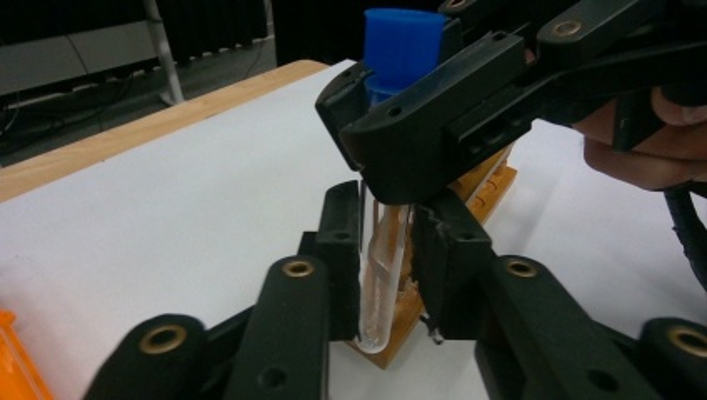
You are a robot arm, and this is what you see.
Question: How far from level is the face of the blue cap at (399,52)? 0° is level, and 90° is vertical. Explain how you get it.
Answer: Normal (right, down, forward): x=-0.20, y=0.63, z=-0.76
Up: x=0.05, y=-0.76, z=-0.65
Result: 90°.

